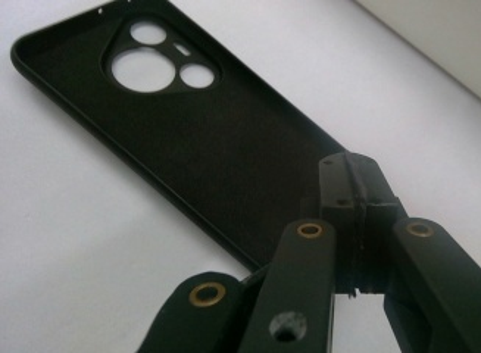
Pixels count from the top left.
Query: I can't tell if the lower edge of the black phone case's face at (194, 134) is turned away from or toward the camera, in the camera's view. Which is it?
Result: Toward.
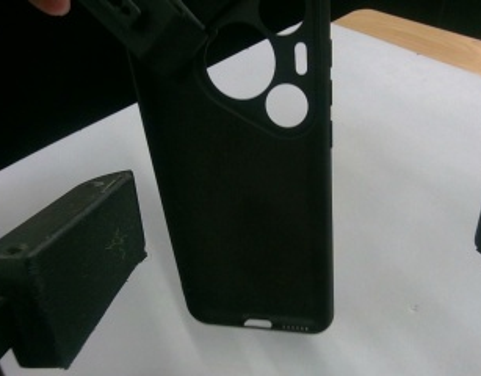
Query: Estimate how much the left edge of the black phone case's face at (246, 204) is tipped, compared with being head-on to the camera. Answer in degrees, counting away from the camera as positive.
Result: 17
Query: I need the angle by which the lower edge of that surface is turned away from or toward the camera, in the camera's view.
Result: Away by 27 degrees.
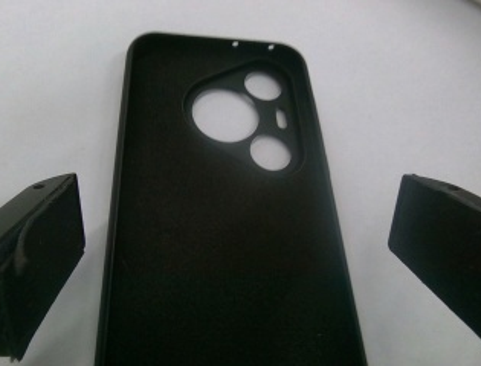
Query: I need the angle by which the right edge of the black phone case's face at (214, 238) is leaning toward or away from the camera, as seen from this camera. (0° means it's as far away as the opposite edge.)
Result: Away by 10 degrees.
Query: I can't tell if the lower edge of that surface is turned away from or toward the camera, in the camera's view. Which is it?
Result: Toward.
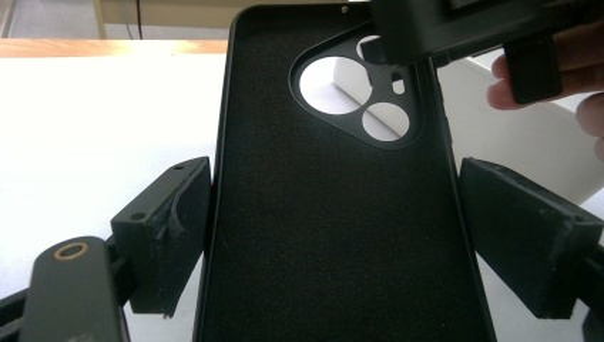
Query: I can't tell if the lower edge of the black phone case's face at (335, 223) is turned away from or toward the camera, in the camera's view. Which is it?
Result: Toward.
